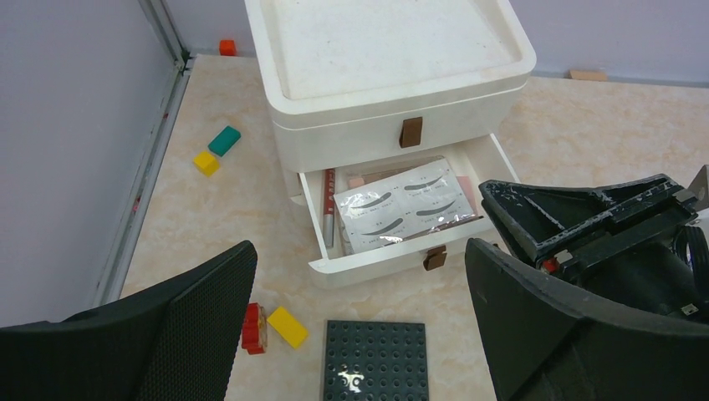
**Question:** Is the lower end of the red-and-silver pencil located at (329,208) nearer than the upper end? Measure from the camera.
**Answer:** Yes.

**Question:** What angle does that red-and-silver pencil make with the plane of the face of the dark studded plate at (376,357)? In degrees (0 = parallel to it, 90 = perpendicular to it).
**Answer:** 3°.

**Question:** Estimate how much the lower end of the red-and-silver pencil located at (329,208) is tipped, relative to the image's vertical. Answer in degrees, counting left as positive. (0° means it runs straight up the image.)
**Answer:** 1

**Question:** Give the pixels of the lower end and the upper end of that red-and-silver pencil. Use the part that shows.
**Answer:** (328,247) and (329,169)

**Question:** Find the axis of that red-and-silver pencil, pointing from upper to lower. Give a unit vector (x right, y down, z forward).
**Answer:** [0.01, 0.91, -0.42]

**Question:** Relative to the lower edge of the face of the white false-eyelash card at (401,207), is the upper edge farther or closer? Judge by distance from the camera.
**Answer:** Farther.

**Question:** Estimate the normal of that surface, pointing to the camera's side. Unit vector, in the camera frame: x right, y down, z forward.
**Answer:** [-0.02, -0.39, -0.92]

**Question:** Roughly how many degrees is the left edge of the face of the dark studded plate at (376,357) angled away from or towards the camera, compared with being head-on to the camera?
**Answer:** Towards by 6°.

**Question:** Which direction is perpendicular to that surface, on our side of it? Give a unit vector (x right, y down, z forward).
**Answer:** [0.06, -0.46, -0.88]

